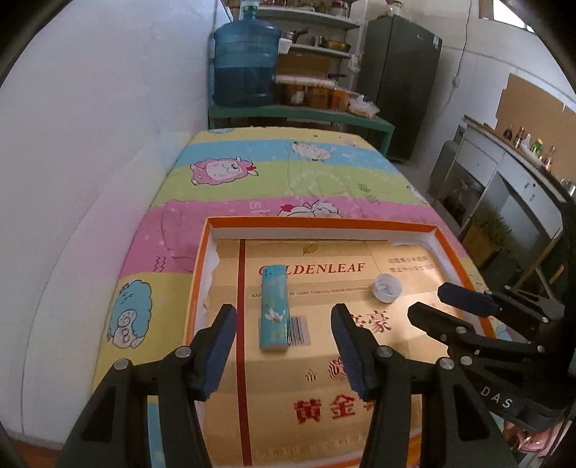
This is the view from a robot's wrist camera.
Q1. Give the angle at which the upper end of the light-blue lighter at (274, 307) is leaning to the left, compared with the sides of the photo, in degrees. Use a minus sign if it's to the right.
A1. 0

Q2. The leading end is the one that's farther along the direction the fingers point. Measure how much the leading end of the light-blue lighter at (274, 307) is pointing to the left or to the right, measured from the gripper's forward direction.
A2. left by 2°

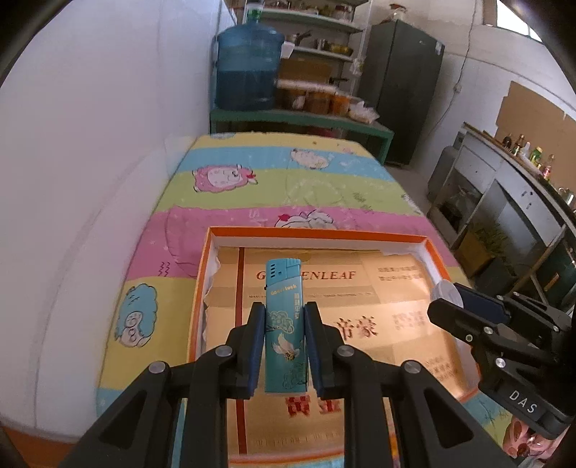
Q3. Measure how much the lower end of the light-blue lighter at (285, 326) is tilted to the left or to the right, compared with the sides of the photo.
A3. right by 1°

